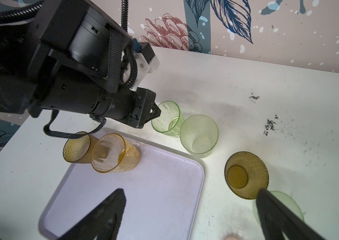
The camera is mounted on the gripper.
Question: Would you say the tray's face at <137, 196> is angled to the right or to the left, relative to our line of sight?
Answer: Left.

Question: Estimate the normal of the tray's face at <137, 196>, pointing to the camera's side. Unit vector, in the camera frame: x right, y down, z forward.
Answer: x=-0.28, y=-0.41, z=-0.87

